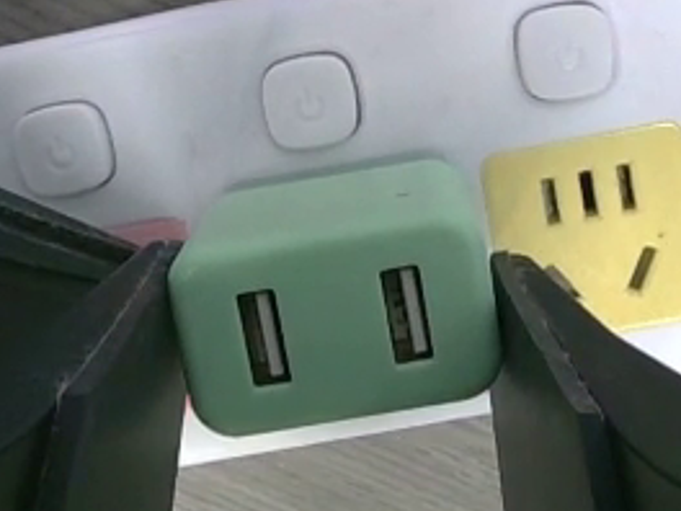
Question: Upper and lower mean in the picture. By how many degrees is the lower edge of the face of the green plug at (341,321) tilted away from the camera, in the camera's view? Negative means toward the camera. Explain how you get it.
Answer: Normal (right, down, forward): x=-0.03, y=0.20, z=-0.98
Result: 15

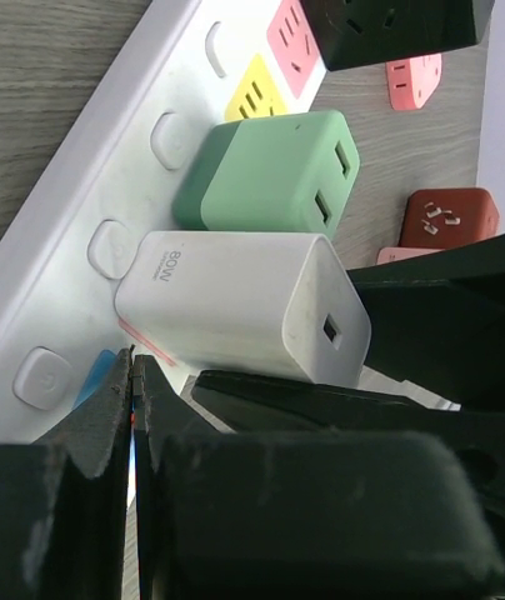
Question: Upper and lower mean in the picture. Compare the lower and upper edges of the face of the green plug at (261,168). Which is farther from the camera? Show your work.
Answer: Normal (right, down, forward): x=-0.37, y=-0.45, z=-0.81
Result: upper

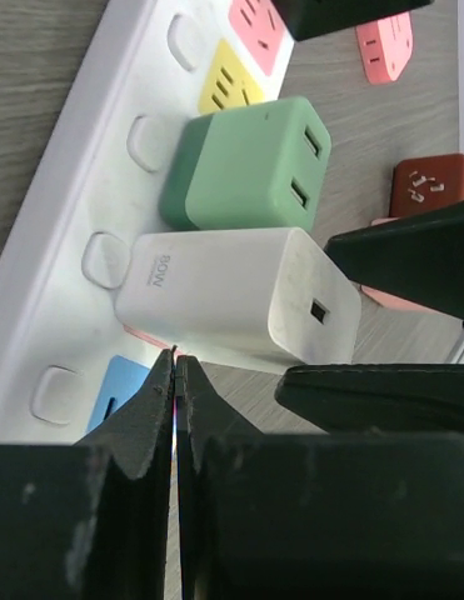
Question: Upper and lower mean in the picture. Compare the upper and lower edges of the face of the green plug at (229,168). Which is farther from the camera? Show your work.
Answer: Normal (right, down, forward): x=-0.51, y=-0.35, z=-0.79
Result: upper

